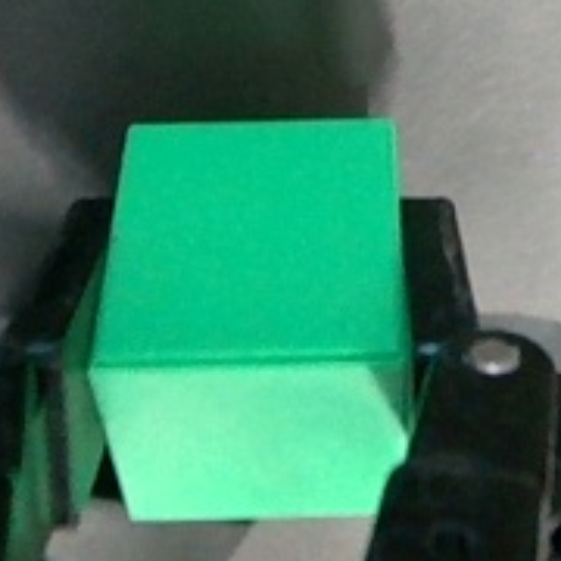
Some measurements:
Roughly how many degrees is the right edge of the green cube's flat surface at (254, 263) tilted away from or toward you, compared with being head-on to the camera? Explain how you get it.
Normal (right, down, forward): [-0.03, -0.56, -0.83]
Result: 3 degrees toward me.

